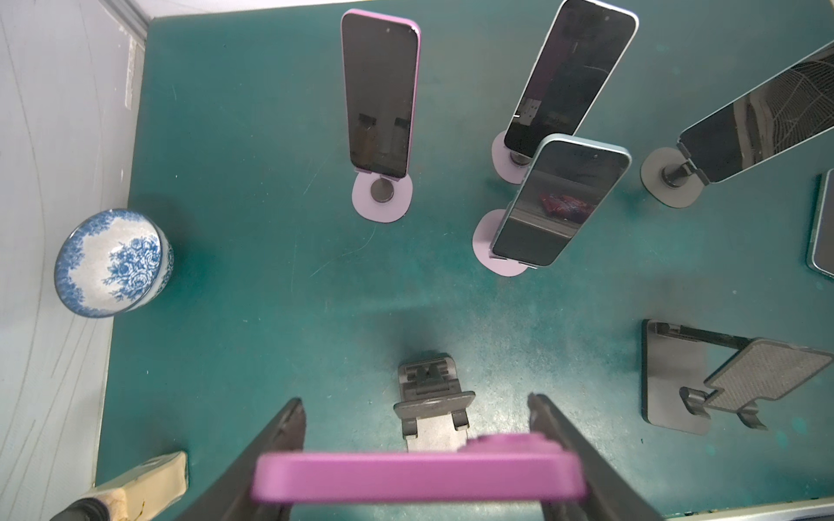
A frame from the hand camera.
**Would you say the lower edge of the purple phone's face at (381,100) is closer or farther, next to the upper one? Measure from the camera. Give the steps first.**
Normal (right, down, forward): (-0.21, 0.77, -0.60)
Result: Farther.

